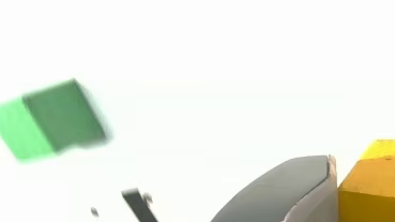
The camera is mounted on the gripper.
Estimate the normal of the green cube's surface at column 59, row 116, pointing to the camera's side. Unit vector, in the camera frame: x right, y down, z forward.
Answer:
(0.78, -0.16, -0.61)
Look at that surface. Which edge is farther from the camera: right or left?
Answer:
right
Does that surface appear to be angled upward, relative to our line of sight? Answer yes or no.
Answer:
yes
